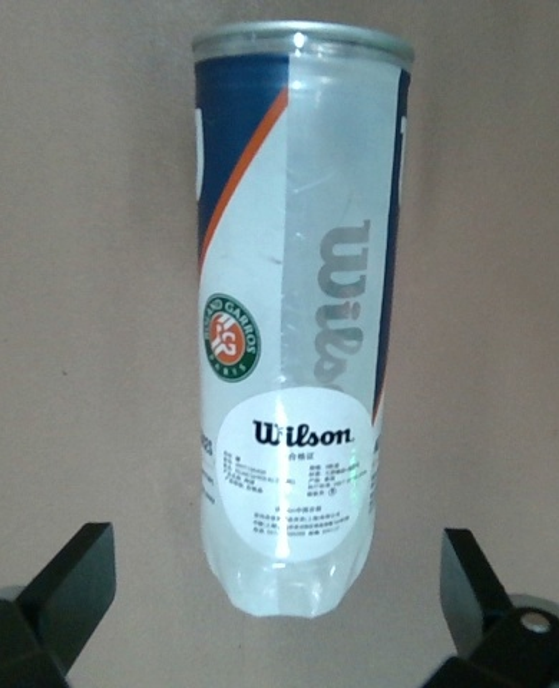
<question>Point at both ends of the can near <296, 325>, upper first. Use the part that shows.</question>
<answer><310, 22> and <283, 616></answer>
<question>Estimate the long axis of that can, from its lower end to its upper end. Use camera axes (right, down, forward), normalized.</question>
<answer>x=0.03, y=-0.96, z=-0.29</answer>
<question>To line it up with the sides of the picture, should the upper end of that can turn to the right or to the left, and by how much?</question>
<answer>Turn it left by 3 degrees.</answer>
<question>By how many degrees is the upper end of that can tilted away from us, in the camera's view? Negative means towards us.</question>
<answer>-19</answer>
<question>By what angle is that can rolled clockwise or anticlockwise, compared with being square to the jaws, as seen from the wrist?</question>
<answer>Clockwise by 4 degrees.</answer>
